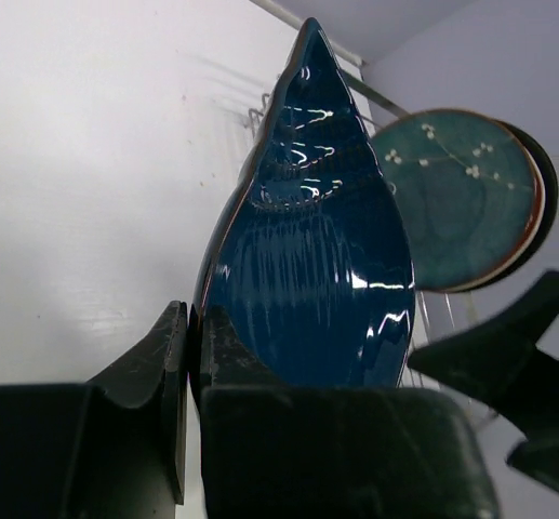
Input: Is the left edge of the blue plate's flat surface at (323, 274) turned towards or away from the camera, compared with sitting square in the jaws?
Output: Towards
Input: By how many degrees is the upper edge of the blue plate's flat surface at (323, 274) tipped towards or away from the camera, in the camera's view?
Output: Away by 2°
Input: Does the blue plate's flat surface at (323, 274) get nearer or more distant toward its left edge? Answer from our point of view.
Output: Nearer
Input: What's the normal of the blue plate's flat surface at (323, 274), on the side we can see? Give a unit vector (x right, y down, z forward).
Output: x=0.63, y=-0.05, z=-0.78
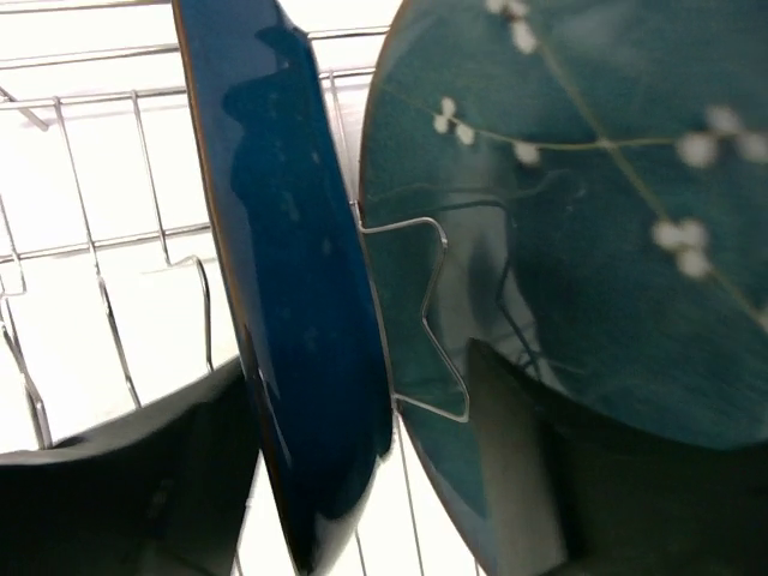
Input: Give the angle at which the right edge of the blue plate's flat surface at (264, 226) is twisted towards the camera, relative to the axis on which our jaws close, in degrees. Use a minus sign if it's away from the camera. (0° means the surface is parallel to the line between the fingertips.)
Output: -46
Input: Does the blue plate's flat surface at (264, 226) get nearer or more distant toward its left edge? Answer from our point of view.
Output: Nearer
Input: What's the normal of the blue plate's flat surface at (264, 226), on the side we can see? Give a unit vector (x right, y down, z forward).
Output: x=0.71, y=-0.13, z=-0.70
